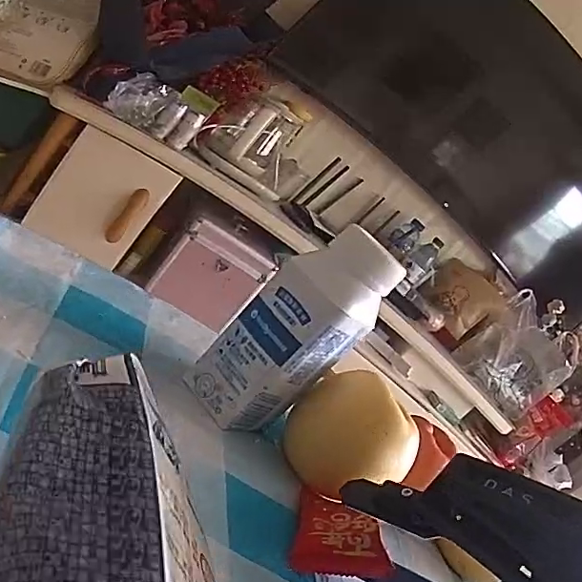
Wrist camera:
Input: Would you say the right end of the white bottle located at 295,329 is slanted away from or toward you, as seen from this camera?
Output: Toward me.
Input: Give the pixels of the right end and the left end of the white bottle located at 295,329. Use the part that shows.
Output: 383,246 and 209,415
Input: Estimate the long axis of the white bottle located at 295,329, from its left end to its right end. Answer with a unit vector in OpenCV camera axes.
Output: [0.68, -0.72, -0.15]
